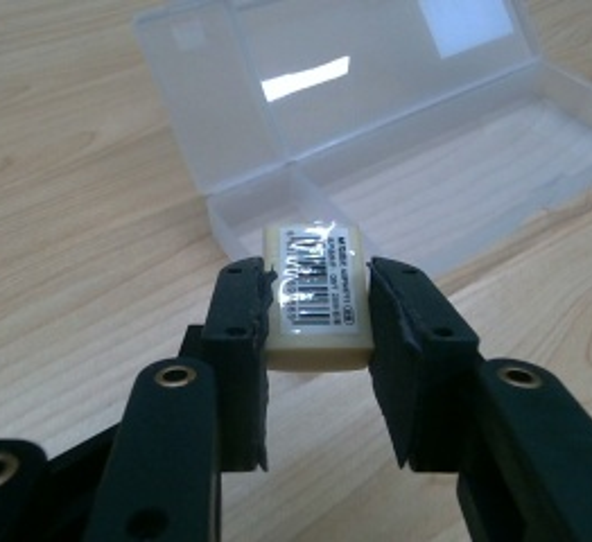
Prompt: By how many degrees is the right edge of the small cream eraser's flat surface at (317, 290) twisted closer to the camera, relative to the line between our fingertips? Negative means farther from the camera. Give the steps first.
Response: Normal (right, down, forward): [0.05, -0.55, -0.83]
Line between the fingertips: [1.00, 0.00, 0.05]
Result: -1

